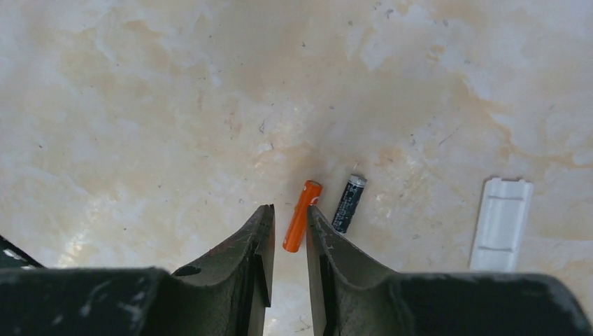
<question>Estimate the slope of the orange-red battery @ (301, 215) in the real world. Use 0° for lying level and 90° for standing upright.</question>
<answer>5°</answer>
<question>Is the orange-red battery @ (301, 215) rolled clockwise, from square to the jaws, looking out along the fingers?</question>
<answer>yes</answer>
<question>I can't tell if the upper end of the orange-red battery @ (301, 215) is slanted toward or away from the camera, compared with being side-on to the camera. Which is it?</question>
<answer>toward</answer>
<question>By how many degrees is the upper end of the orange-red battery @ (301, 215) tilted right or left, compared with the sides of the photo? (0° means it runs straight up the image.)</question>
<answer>right by 20°</answer>
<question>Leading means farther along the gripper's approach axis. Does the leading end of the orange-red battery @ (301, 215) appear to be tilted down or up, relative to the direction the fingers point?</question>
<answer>up</answer>
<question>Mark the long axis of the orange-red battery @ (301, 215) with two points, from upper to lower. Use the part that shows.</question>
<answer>(313, 180) and (288, 251)</answer>
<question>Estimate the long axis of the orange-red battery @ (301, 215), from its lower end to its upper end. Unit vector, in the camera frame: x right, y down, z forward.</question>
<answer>[0.33, -0.93, -0.16]</answer>
